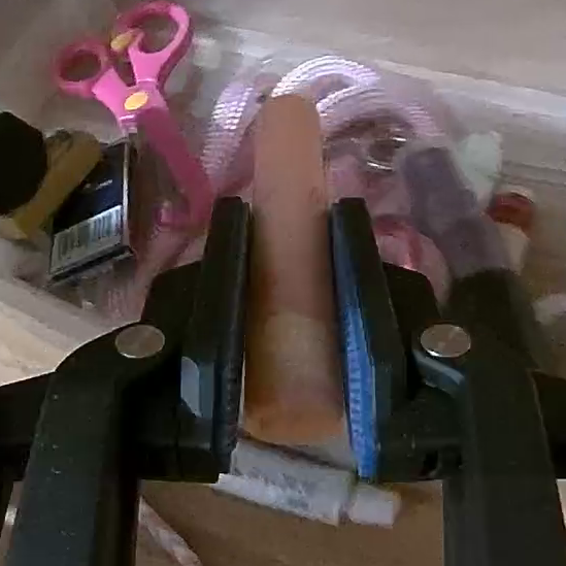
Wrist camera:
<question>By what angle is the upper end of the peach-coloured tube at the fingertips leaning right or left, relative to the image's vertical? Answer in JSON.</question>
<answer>{"direction": "left", "degrees": 2}</answer>
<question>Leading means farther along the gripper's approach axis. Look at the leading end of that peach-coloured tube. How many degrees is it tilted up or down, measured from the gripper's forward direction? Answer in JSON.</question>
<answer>{"direction": "up", "degrees": 20}</answer>
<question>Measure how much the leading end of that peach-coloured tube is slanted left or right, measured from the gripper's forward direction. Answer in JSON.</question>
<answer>{"direction": "left", "degrees": 1}</answer>
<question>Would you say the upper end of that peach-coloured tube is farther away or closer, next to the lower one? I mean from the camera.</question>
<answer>Farther away</answer>
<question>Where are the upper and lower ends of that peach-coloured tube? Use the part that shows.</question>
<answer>(286, 95) and (296, 444)</answer>
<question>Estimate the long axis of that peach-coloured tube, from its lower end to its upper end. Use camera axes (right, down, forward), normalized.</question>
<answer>(-0.01, -0.81, 0.59)</answer>
